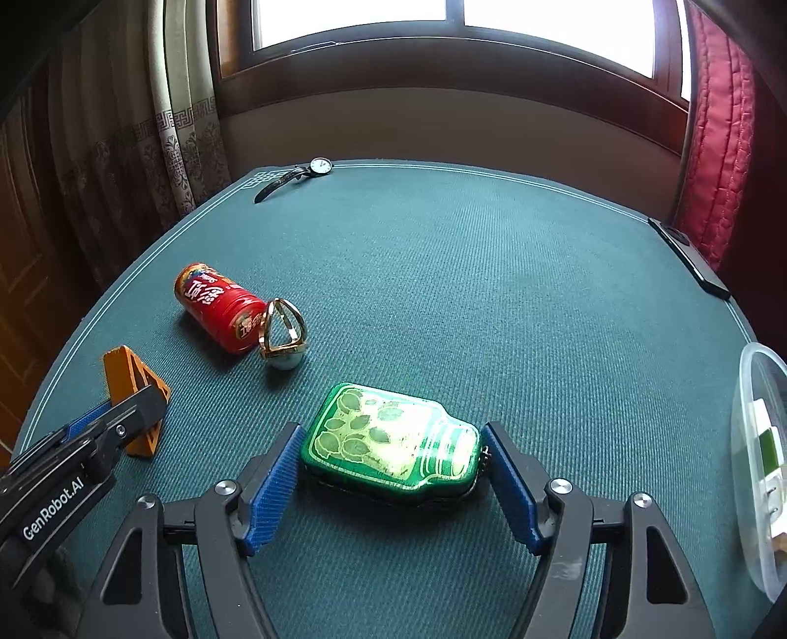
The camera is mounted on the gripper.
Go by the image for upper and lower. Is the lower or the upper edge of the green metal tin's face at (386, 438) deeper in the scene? upper
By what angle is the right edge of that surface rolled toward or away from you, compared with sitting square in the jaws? 4° toward
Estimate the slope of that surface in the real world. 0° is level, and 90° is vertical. 2°
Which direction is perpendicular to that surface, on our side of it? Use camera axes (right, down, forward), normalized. (-0.07, -0.69, -0.72)
